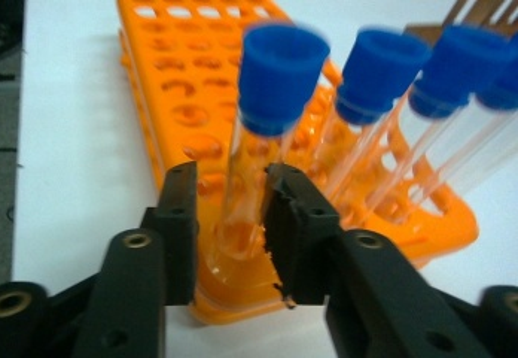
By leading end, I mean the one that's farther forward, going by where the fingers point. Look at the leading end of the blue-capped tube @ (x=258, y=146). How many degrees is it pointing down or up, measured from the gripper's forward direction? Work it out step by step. Ends: lower (x=230, y=257); upper (x=288, y=23)
Axis, upper to lower (right, down, forward): [-0.17, 0.59, 0.79]
Fingers: [-0.16, -0.30, 0.94]
Result: down by 54°
